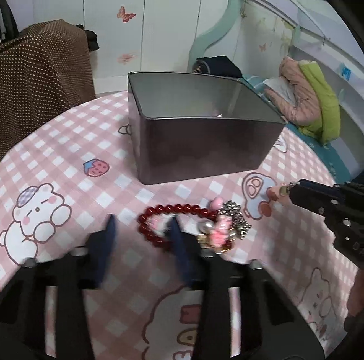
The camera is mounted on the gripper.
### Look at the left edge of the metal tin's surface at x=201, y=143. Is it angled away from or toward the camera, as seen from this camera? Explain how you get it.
Normal (right, down, forward): x=0.29, y=0.80, z=-0.52
Result: Toward.

